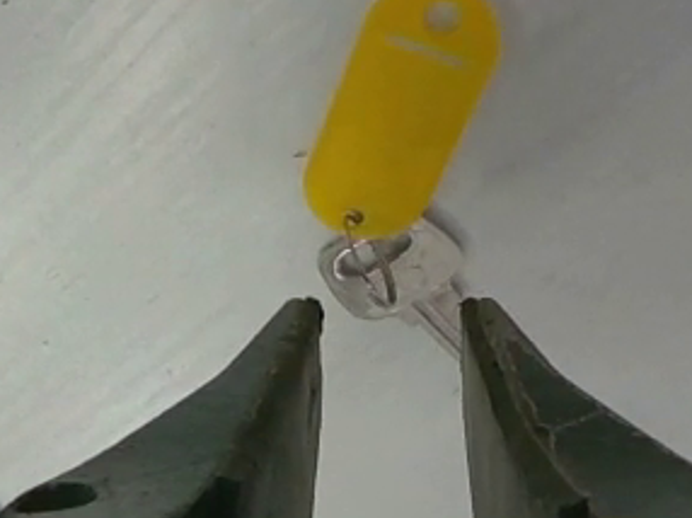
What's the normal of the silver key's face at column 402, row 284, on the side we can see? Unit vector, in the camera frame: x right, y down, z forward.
(0.03, 0.63, -0.77)

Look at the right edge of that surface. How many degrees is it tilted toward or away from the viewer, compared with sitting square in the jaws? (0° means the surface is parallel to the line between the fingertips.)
4 degrees away from the viewer.

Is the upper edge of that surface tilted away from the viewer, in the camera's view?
No.

